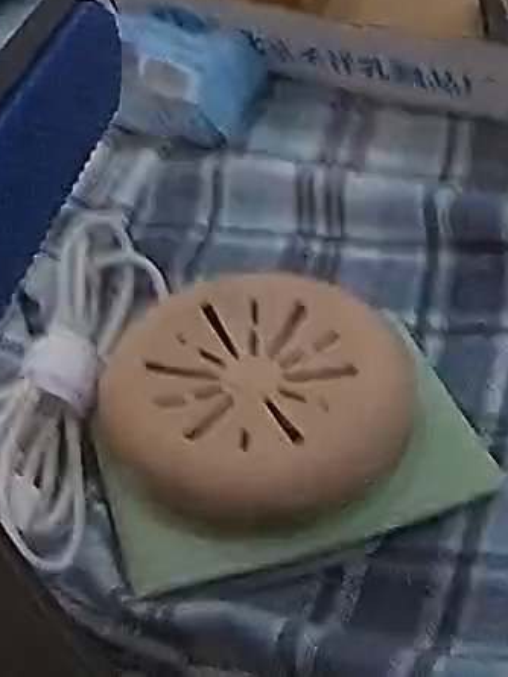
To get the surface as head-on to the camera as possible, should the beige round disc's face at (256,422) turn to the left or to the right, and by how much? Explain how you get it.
Normal (right, down, forward): x=-0.15, y=-0.61, z=-0.78
Result: Turn it to the right by 11 deg

